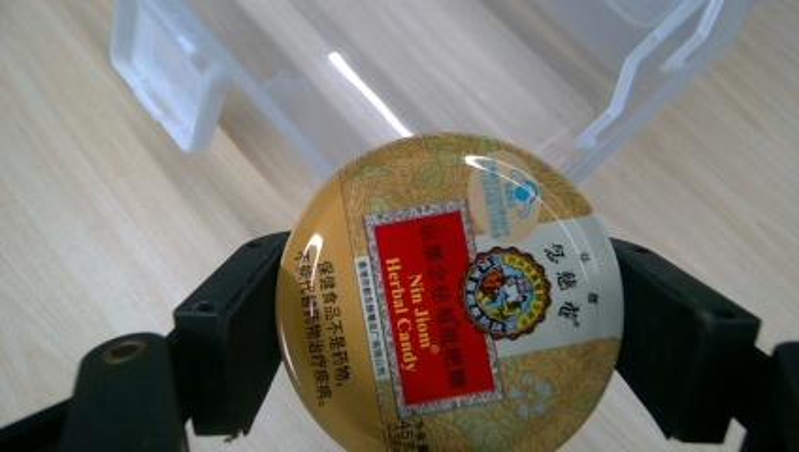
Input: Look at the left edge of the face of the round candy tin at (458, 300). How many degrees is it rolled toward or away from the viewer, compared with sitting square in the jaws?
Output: Away by 1 degree
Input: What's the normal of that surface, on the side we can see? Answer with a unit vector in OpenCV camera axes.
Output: x=-0.01, y=-0.08, z=-1.00
